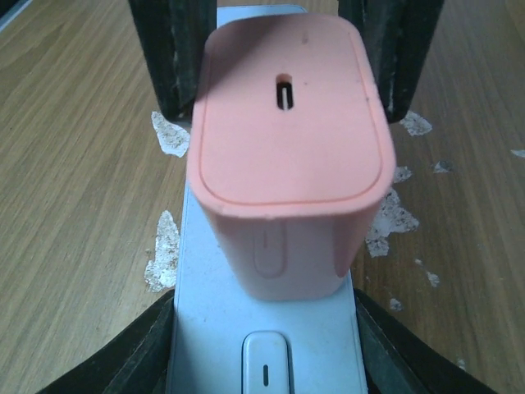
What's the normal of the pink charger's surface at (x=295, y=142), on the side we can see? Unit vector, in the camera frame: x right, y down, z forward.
x=-0.06, y=-0.51, z=-0.86

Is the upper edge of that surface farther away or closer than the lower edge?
farther away

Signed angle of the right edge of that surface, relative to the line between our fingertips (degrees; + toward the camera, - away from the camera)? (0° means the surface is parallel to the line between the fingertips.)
2

